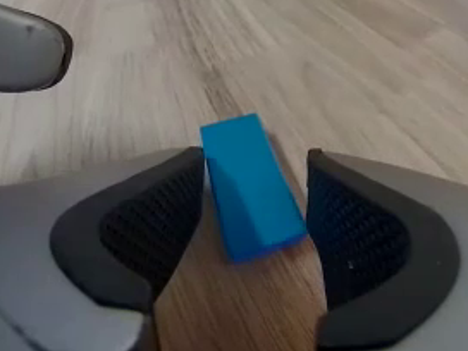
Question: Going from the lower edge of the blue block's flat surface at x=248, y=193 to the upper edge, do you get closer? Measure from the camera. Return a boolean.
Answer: false

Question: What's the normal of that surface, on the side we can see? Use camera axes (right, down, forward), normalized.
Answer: x=-0.07, y=-0.42, z=-0.90

